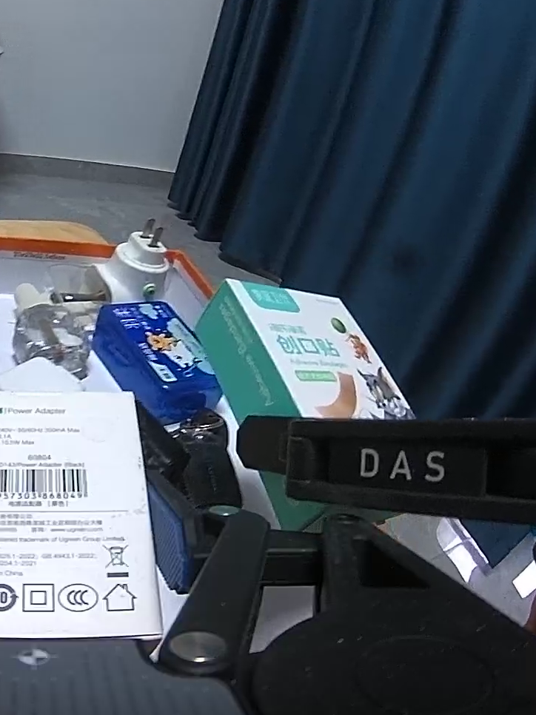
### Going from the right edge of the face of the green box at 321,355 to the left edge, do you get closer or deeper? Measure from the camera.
closer

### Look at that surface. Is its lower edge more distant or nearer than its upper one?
nearer

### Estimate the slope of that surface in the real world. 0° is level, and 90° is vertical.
9 deg

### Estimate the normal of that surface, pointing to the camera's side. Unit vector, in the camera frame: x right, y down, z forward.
(0.51, -0.67, -0.54)

